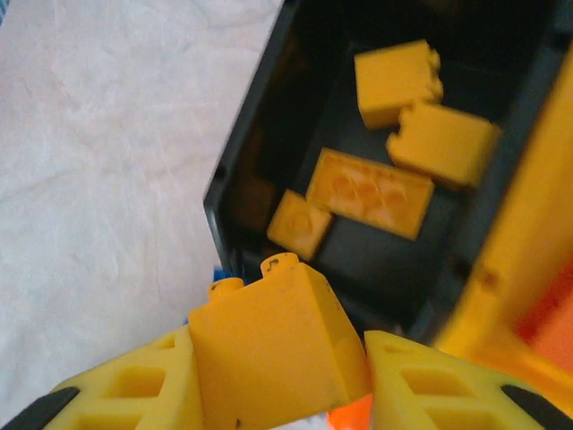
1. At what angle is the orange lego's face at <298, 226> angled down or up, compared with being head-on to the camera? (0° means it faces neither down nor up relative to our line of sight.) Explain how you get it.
Normal (right, down, forward): (-0.30, -0.08, -0.95)
Result: 3 degrees up.
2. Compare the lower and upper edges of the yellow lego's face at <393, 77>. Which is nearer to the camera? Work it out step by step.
Normal (right, down, forward): (-0.35, -0.09, -0.93)
Result: Lower.
